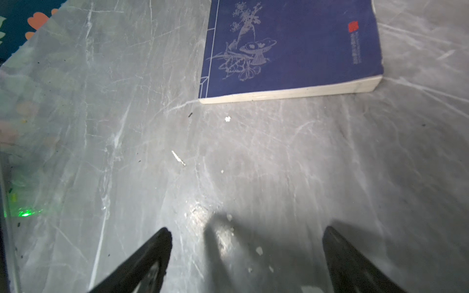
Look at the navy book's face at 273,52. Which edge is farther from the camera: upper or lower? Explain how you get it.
Normal (right, down, forward): (-0.37, -0.23, -0.90)
Result: upper

